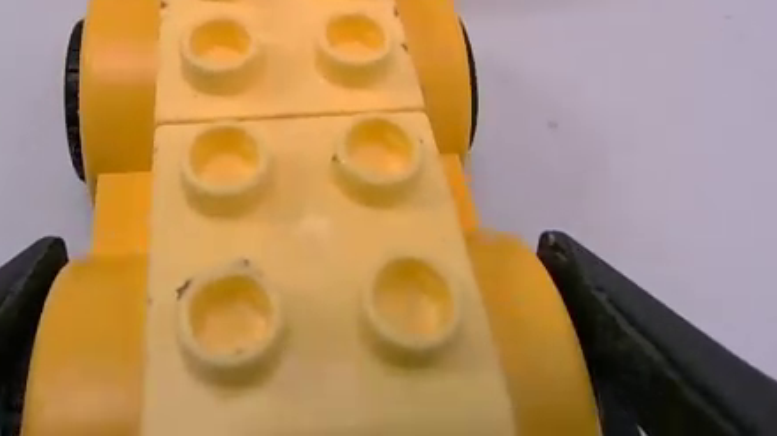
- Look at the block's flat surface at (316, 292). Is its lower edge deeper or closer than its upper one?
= Closer.
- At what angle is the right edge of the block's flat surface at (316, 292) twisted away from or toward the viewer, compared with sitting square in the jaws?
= Away by 4°.
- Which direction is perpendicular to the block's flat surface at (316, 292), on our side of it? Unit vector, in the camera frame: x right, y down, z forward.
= x=0.15, y=-0.51, z=-0.85
